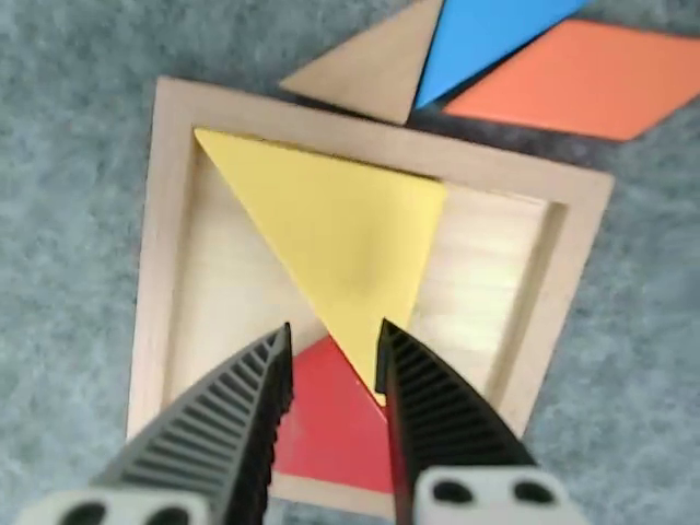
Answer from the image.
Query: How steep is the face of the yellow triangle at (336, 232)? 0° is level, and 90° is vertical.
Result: 2 deg
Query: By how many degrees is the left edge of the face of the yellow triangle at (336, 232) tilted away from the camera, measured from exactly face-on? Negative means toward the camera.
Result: 2
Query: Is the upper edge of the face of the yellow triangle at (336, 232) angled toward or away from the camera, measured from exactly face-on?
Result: toward the camera
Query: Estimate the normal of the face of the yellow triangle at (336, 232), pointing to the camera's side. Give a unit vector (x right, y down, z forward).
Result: x=-0.01, y=0.30, z=-0.95
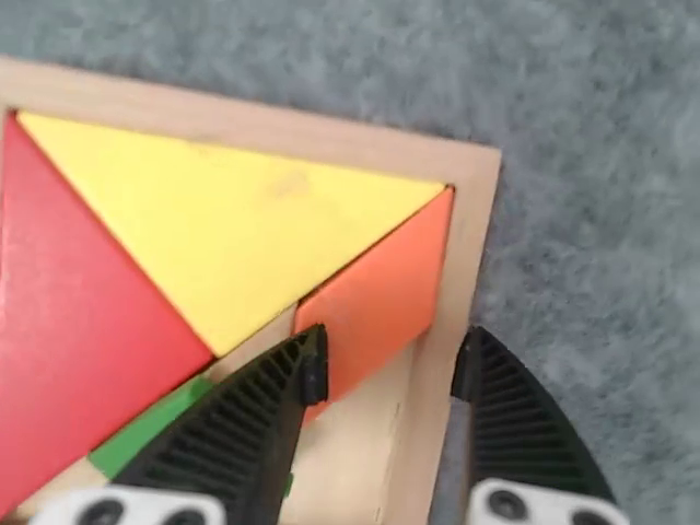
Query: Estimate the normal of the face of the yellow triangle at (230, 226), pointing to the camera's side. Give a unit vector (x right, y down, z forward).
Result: x=0.13, y=0.17, z=-0.98
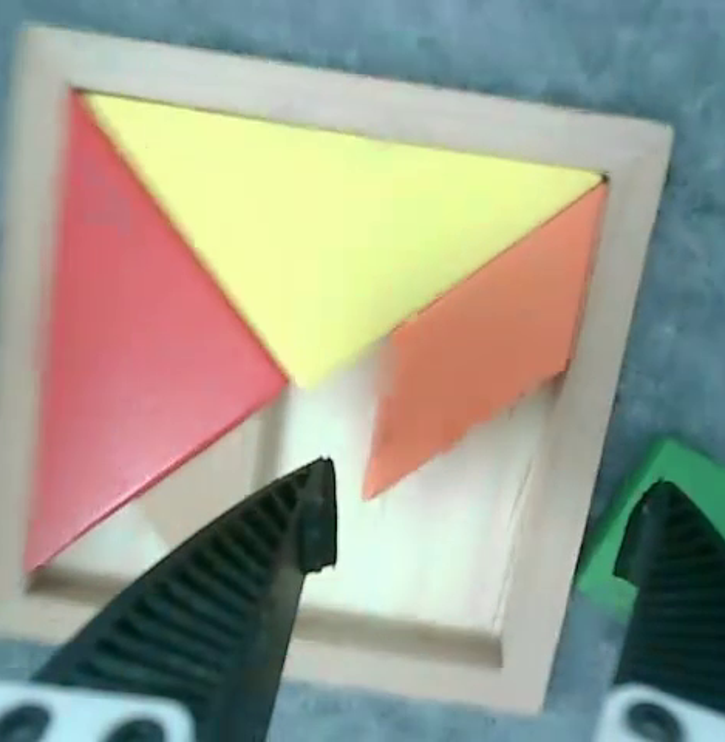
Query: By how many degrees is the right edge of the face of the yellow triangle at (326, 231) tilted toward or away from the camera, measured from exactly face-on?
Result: 6 deg toward the camera
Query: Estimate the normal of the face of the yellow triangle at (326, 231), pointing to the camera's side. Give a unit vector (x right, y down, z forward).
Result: x=-0.05, y=0.14, z=-0.99
